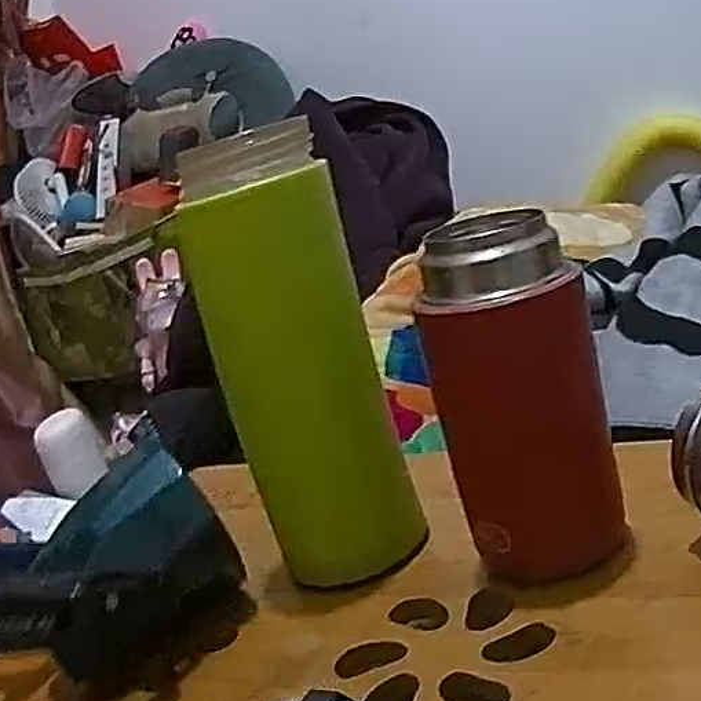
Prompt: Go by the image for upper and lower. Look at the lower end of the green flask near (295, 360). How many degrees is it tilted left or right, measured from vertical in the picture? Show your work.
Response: Ends: lower (371, 582); upper (239, 134)
Result: Right by 16°

